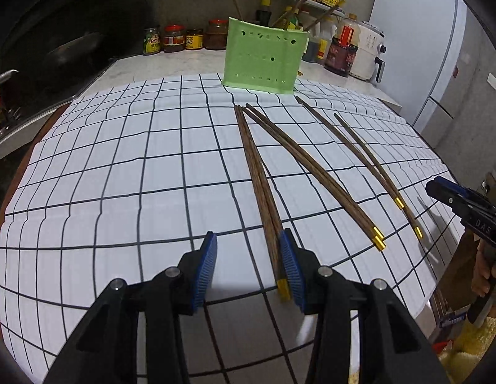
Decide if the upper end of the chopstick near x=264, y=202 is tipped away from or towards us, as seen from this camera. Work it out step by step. Ends: upper x=238, y=104; lower x=286, y=300
Axis, lower to upper (right, down, forward): (-0.15, -0.78, 0.61)
Result: away
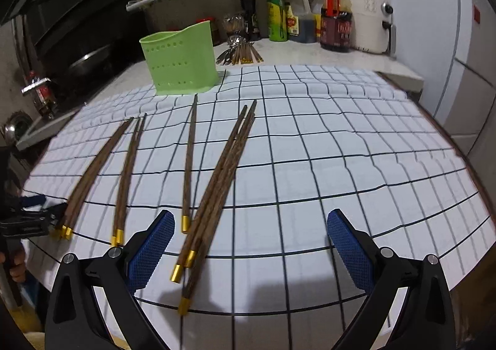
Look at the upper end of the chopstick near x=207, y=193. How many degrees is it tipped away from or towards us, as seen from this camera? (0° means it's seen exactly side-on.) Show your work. Ends: upper x=246, y=105; lower x=174, y=282
Axis, lower to upper (right, down, forward): (0.22, -0.76, 0.62)
Result: 38 deg away
